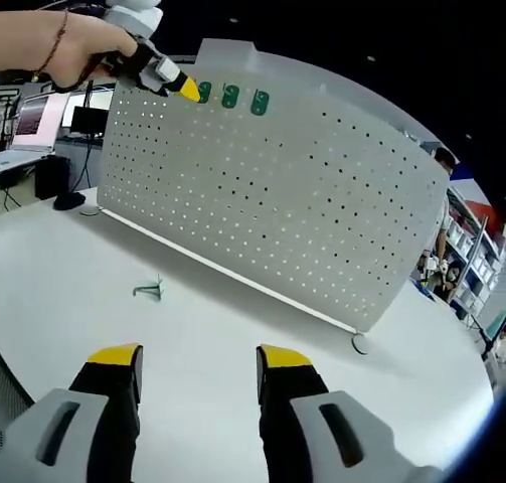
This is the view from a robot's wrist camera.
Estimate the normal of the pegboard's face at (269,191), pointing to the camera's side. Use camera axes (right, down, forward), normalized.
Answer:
(-0.21, 0.32, -0.92)
